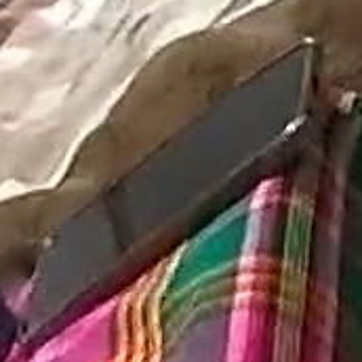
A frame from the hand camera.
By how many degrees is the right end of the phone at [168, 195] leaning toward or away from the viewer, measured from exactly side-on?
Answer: toward by 24°
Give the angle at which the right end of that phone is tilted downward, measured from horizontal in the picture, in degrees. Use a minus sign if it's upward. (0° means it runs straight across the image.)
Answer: -39
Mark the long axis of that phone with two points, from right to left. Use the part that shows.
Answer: [331, 72] and [14, 327]
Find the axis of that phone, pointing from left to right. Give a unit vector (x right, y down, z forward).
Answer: [0.75, -0.53, -0.39]
